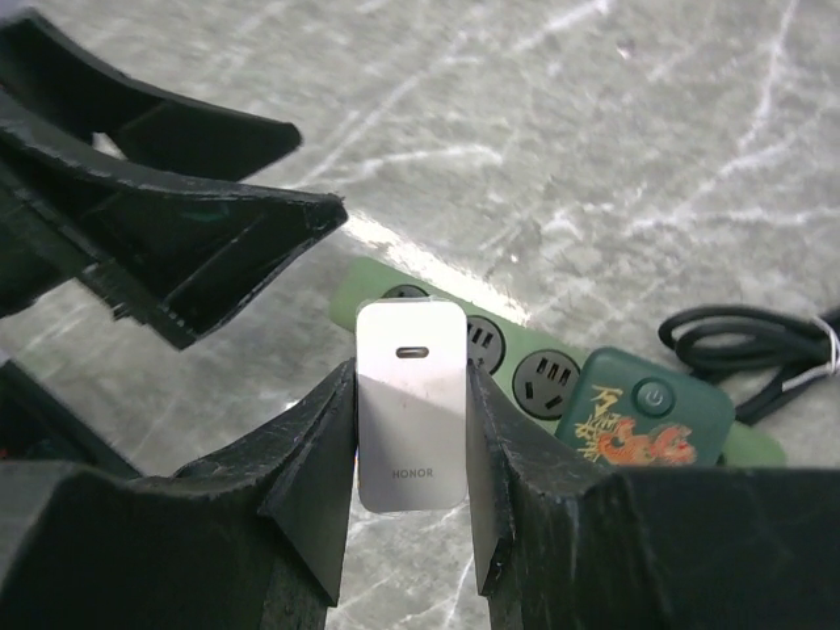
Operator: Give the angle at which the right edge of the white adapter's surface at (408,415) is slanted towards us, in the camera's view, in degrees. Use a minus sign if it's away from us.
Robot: -2
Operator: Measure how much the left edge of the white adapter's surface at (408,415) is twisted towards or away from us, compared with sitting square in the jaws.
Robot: 4° towards
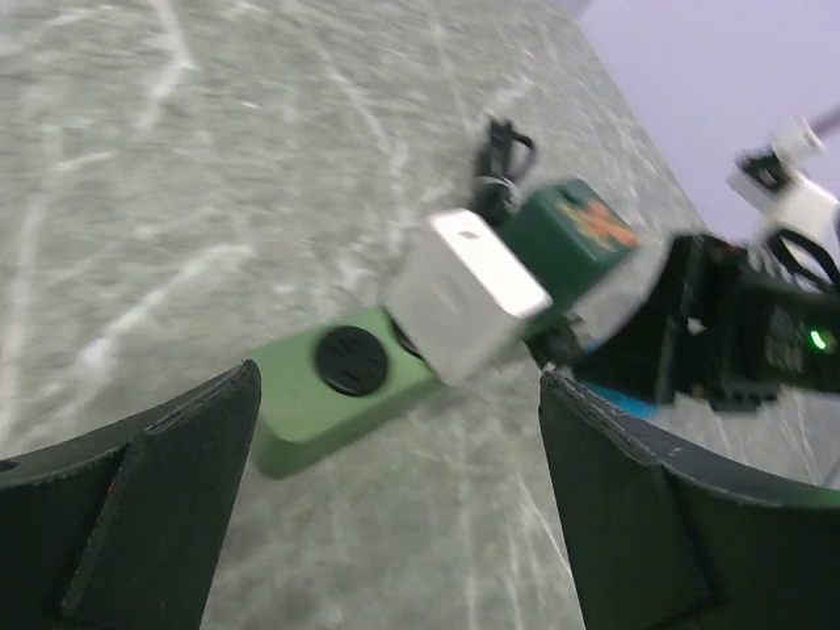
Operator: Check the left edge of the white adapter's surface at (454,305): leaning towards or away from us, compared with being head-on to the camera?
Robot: Away
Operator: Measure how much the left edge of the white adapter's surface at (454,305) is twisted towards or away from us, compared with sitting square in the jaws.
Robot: 43° away
